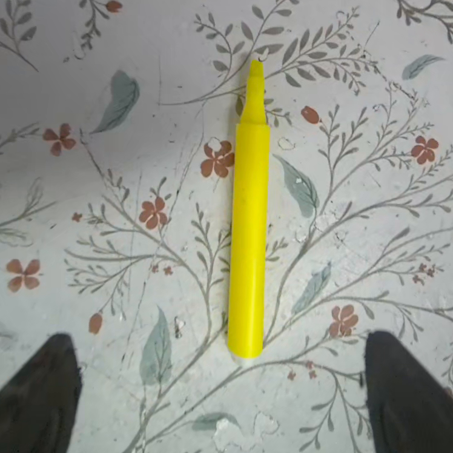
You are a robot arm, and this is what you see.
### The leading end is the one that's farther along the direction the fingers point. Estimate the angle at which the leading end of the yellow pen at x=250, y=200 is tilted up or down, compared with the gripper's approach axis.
62° up

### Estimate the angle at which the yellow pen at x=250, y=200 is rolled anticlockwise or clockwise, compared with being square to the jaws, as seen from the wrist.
2° clockwise

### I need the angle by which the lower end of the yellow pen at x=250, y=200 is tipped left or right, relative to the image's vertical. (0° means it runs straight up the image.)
2° left

